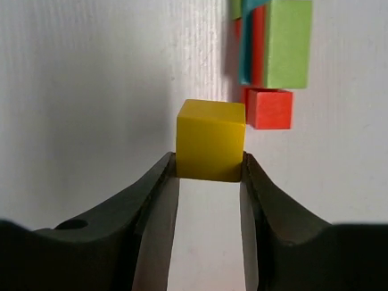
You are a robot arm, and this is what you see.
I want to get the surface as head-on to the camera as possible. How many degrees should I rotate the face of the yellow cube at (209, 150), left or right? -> turn it 7 degrees right
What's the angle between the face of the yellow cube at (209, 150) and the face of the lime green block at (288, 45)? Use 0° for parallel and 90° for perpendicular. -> 17 degrees
